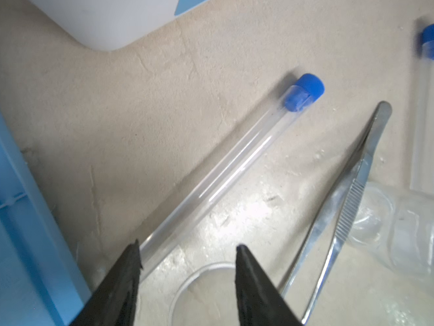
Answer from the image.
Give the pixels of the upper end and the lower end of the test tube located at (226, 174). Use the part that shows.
(317, 77) and (134, 270)
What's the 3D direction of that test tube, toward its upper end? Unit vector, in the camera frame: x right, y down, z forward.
x=0.71, y=-0.70, z=0.08
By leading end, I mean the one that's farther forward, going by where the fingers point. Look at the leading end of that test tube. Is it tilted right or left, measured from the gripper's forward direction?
Right.
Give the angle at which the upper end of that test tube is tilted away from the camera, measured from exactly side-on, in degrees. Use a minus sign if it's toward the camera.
6
